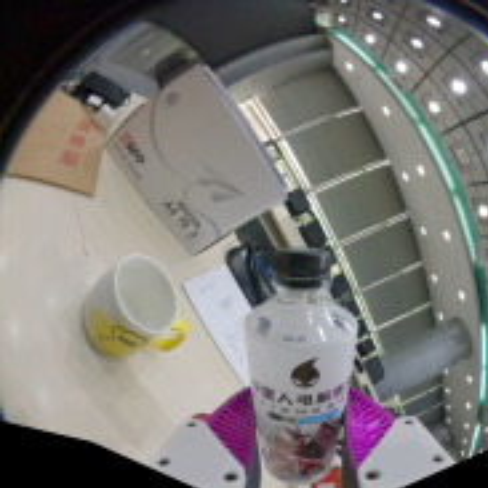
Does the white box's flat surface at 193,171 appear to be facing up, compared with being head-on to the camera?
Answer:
No
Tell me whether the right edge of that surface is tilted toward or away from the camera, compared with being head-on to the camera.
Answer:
Toward
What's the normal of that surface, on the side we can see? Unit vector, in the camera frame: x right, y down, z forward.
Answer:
(-0.09, 0.52, -0.85)
